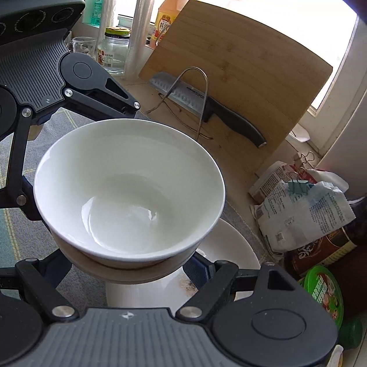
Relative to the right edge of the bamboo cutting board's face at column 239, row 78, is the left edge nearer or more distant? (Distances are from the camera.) more distant
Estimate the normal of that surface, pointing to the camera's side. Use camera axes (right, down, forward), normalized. (-0.53, 0.00, -0.85)
